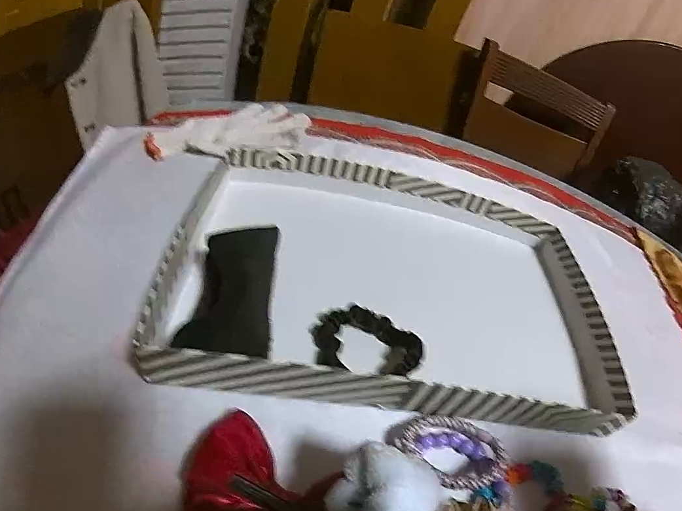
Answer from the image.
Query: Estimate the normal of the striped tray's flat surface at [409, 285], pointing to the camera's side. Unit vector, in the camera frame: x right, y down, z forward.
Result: (0.20, -0.75, -0.63)
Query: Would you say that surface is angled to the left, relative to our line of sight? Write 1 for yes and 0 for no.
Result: 0
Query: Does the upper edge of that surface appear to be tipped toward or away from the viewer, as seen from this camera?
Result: Away from the viewer.
